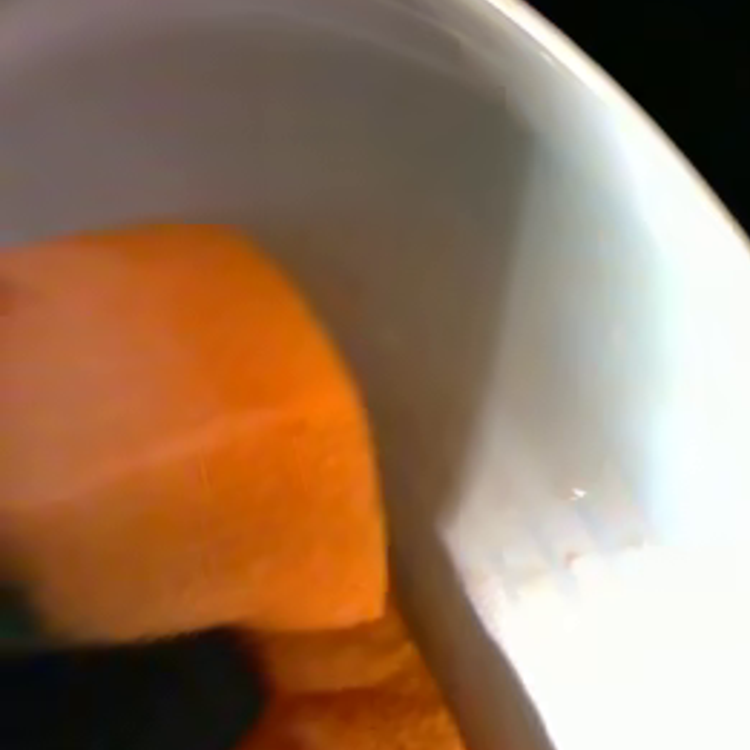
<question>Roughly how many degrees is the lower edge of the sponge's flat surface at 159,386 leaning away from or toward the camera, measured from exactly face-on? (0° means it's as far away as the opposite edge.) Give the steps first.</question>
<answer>Normal (right, down, forward): [0.05, -0.27, -0.96]
Result: 15 degrees toward</answer>
